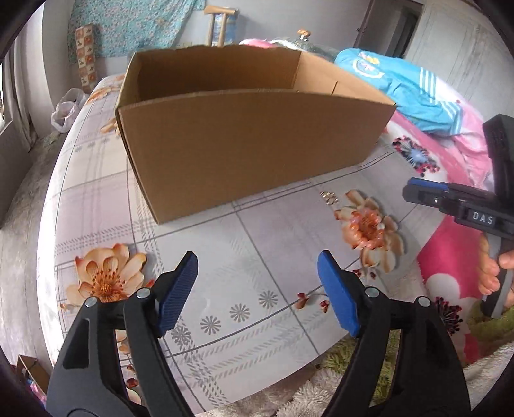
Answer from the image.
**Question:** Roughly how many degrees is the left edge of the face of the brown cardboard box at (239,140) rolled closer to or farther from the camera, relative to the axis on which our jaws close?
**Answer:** 26° closer.

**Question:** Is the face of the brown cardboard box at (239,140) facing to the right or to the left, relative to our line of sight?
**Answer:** Right.

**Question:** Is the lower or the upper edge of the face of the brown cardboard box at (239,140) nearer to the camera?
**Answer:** Upper.

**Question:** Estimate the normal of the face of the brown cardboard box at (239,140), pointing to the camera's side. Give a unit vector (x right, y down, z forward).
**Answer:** [0.44, 0.79, -0.42]

